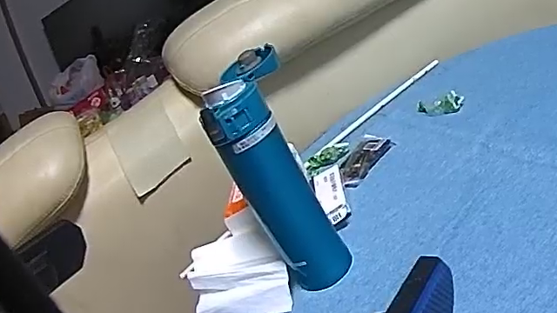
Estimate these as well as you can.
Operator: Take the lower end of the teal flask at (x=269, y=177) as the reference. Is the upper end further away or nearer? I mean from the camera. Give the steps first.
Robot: Ends: upper (x=214, y=65); lower (x=334, y=284)
Axis, lower to upper (right, down, forward): (-0.45, -0.82, -0.35)
Result: Nearer
